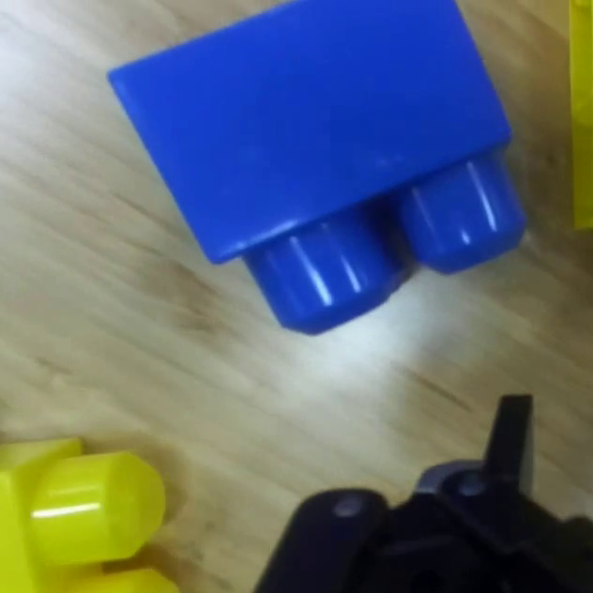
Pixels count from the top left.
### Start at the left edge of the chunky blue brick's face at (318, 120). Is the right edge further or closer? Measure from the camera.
closer

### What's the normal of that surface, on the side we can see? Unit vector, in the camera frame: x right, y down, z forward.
x=-0.27, y=0.07, z=-0.96

